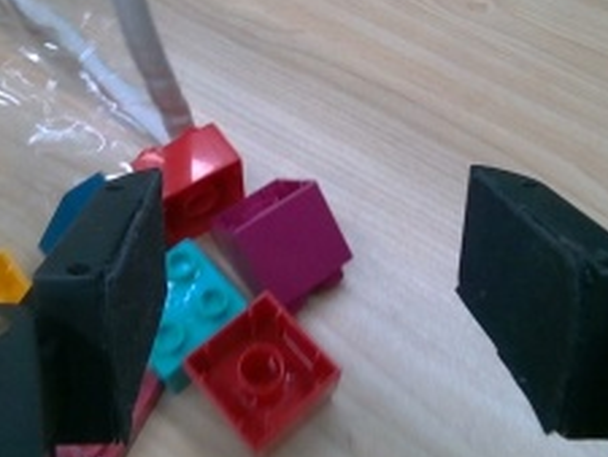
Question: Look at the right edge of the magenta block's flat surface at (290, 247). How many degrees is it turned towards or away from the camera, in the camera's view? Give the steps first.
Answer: Normal (right, down, forward): x=0.45, y=0.11, z=-0.89
Result: Away by 26°.

